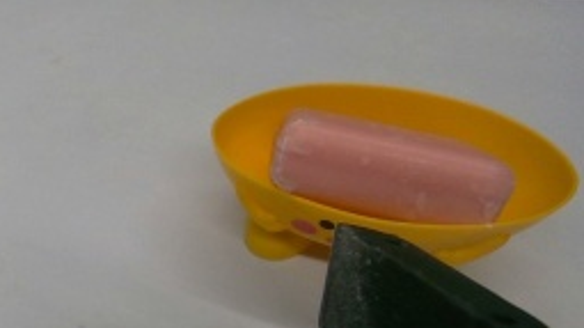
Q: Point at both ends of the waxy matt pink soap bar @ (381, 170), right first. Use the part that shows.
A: (509, 198) and (274, 146)
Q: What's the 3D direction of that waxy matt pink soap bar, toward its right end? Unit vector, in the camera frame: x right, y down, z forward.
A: (0.96, 0.25, 0.08)
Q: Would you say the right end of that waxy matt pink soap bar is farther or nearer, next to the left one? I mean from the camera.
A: farther
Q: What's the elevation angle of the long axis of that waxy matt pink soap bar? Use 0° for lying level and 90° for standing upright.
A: 8 degrees
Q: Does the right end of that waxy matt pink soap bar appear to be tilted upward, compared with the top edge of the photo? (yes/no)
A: no
